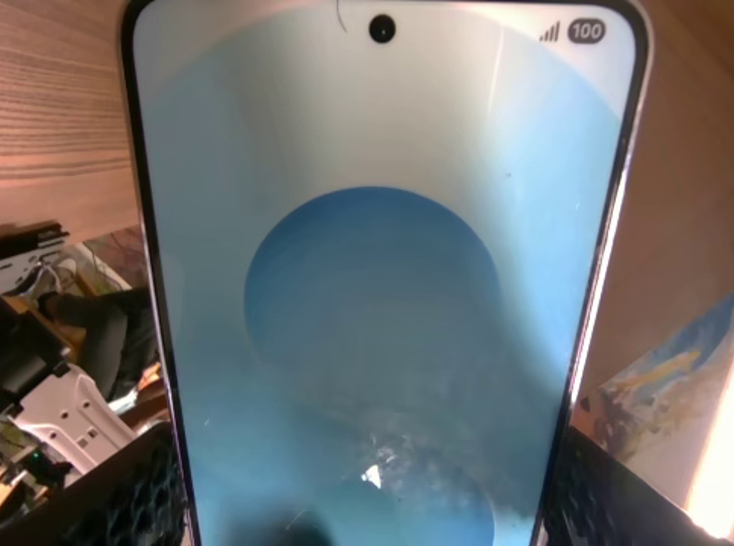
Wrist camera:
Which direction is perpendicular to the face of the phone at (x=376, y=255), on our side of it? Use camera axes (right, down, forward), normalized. [-0.07, 0.37, -0.93]
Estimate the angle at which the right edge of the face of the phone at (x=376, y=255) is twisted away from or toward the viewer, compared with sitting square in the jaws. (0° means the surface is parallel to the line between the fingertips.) 4° toward the viewer
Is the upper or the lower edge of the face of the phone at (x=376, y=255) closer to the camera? the upper edge
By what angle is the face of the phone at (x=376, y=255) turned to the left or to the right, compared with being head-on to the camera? 3° to the left
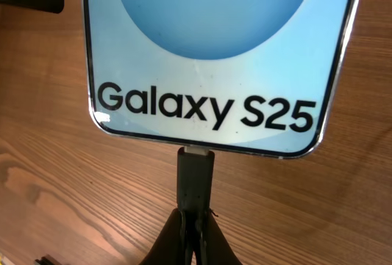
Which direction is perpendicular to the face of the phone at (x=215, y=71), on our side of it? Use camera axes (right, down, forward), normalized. [-0.17, 0.26, -0.95]
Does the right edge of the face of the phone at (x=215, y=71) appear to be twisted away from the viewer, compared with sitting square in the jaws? no
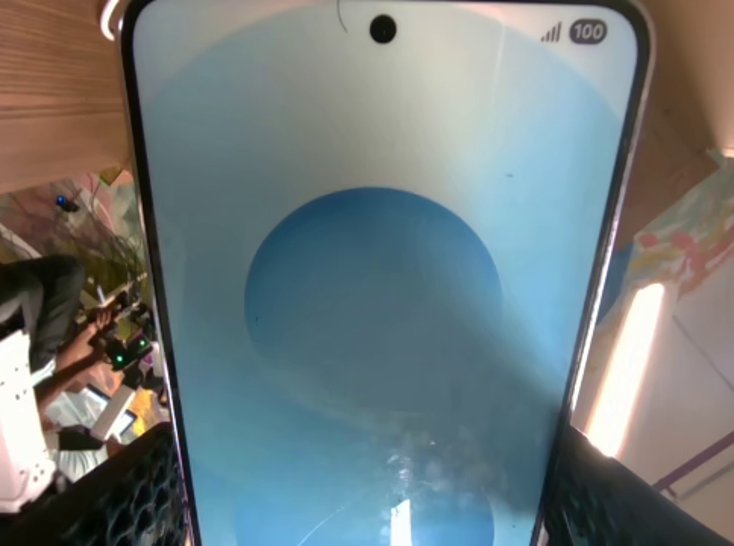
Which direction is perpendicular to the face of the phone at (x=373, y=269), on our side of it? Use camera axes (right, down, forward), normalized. [0.03, 0.35, -0.94]
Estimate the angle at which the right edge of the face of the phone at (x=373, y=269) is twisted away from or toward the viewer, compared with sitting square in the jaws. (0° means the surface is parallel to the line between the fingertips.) 2° away from the viewer
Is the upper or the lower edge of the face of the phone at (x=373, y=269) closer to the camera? the upper edge
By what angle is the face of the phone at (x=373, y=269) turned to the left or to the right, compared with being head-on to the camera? 3° to the right
